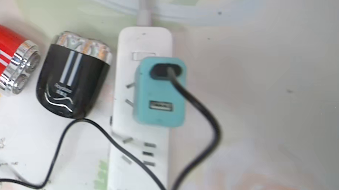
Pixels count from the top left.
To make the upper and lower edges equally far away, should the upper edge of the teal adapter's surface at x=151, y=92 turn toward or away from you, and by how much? turn it away from me by 1 degree
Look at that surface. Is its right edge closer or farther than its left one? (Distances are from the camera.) farther
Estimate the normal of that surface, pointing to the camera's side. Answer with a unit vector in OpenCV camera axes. (0.20, 0.02, -0.98)
